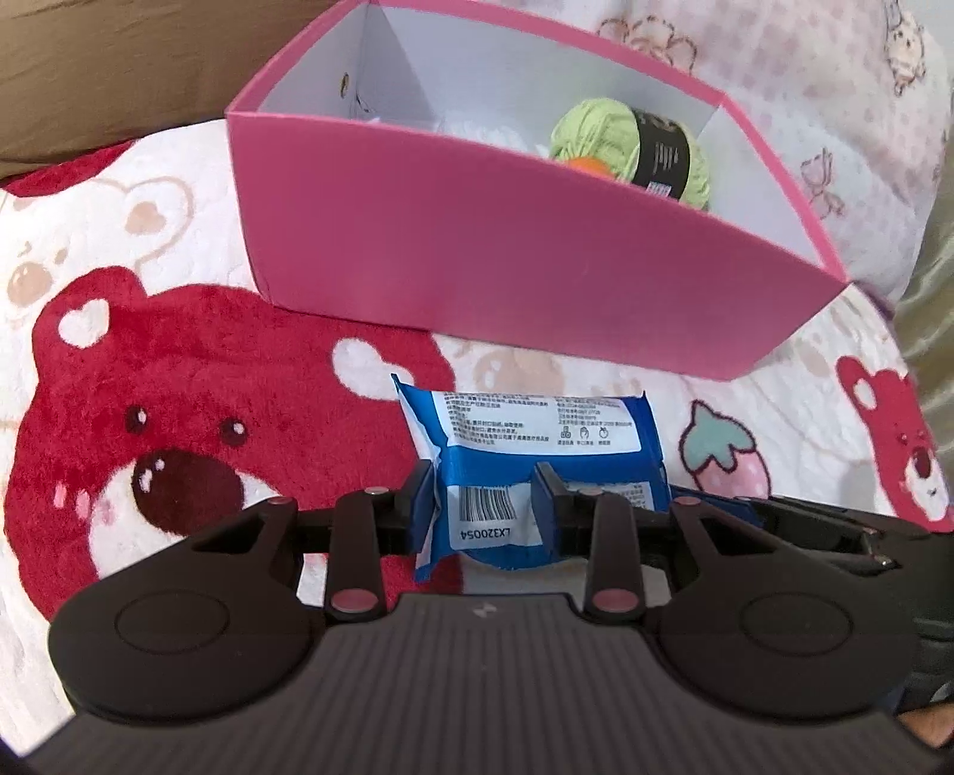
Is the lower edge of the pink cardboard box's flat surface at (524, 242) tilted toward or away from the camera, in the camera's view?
away
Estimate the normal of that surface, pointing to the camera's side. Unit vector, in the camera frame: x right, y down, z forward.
[-0.03, 0.89, -0.45]
